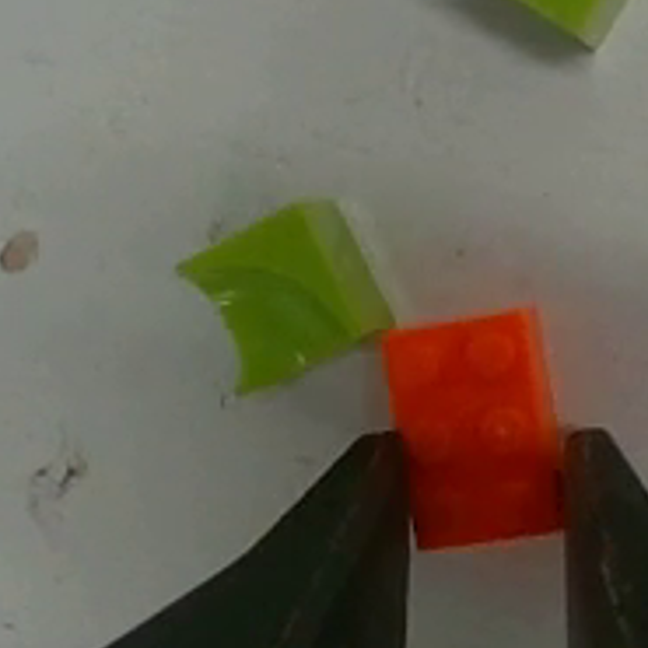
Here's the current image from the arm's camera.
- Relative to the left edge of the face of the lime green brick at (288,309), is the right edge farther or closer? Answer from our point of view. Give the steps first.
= Normal (right, down, forward): [-0.52, 0.32, -0.79]
Result: closer
